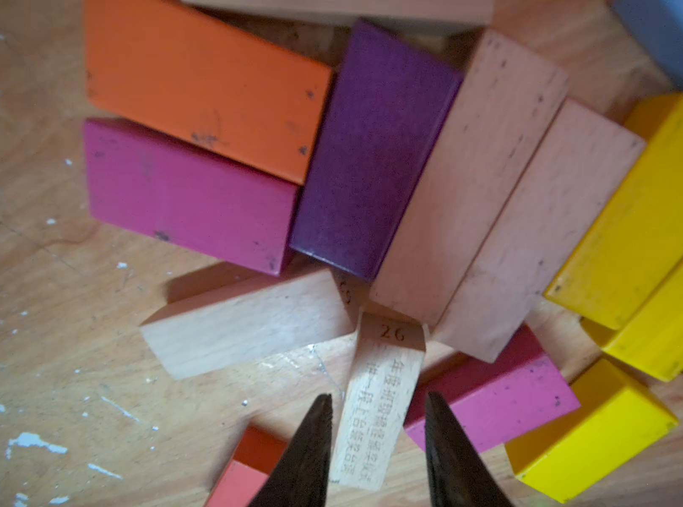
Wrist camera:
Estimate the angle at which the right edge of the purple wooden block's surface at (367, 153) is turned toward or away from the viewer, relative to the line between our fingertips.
Toward by 2°.

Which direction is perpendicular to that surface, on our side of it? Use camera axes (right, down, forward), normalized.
[-0.17, 0.37, -0.91]

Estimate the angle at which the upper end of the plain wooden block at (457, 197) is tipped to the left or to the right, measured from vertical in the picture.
Right by 27°.

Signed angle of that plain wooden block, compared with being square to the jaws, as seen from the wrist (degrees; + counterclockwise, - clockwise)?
-24

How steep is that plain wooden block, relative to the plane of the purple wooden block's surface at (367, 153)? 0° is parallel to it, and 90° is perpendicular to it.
1°.

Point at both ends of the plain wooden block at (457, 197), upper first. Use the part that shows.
(535, 47) and (396, 315)

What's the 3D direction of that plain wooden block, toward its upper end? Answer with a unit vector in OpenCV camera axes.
[0.35, -0.83, -0.42]

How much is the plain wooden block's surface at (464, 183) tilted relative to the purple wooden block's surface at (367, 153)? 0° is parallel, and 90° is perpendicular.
2°.

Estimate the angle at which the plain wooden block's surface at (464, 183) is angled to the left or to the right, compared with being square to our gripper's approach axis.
Left by 4°.

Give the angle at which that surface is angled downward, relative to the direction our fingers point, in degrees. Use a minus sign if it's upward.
-6

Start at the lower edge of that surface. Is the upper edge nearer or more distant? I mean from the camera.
Nearer.

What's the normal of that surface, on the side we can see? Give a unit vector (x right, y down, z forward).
[-0.20, 0.37, -0.91]

